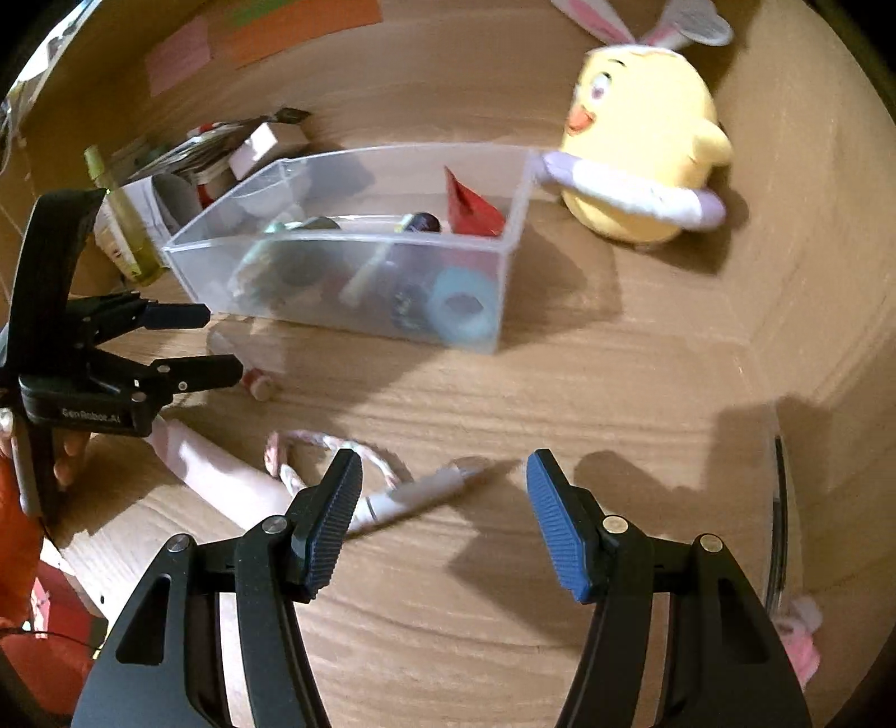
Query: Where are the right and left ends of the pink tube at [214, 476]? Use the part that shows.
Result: [283, 519] and [151, 428]
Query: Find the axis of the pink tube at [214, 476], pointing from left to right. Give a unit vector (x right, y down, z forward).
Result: [0.95, 0.23, -0.23]
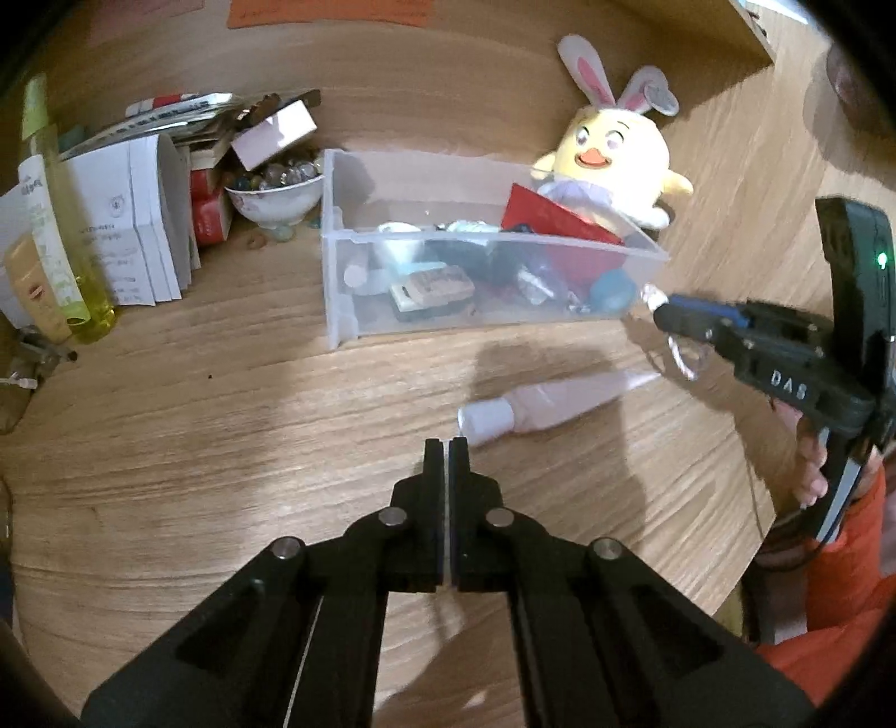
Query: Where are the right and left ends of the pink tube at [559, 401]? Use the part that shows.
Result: [658, 369] and [458, 430]
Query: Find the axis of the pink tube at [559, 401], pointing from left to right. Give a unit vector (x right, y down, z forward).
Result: [0.89, -0.14, 0.43]
